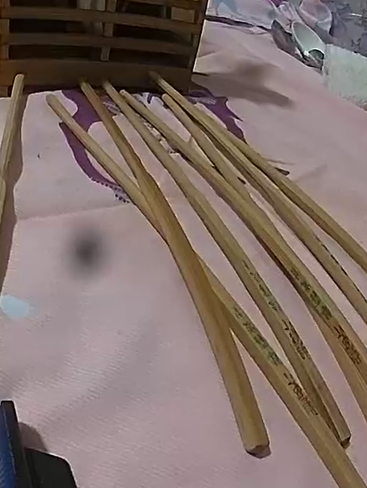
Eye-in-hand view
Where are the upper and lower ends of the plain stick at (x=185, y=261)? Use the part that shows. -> (x=85, y=82) and (x=262, y=451)
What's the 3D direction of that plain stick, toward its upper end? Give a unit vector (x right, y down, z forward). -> x=-0.35, y=-0.67, z=0.65
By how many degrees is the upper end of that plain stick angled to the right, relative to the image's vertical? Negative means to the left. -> -26
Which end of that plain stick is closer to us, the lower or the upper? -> The lower end
